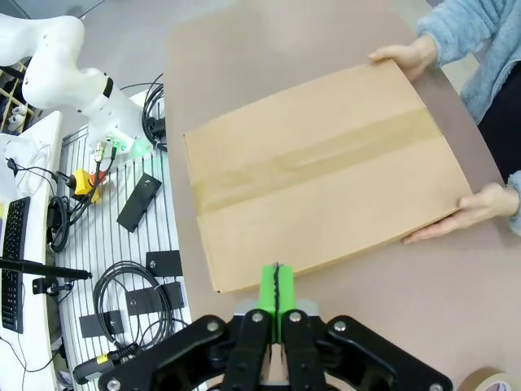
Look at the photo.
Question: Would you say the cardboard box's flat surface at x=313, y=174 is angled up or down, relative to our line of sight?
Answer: Up

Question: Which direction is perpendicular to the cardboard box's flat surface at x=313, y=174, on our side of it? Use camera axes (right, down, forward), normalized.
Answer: (-0.22, -0.31, -0.93)

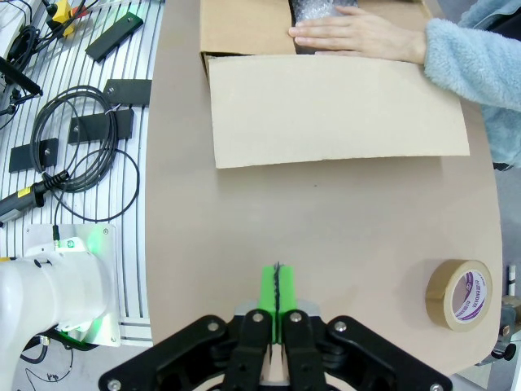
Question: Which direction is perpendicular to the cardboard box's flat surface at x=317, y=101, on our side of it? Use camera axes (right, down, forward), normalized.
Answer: (0.04, -0.13, -0.99)

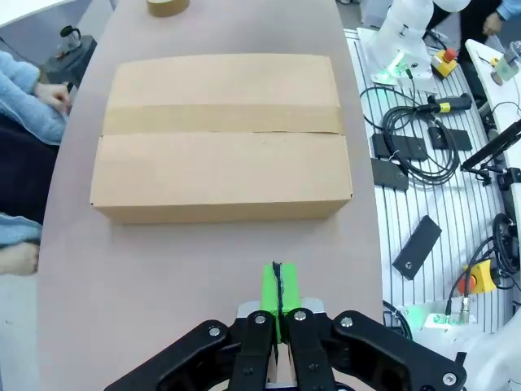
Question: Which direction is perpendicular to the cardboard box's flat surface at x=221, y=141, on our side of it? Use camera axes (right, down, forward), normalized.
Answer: (0.05, -0.32, -0.95)

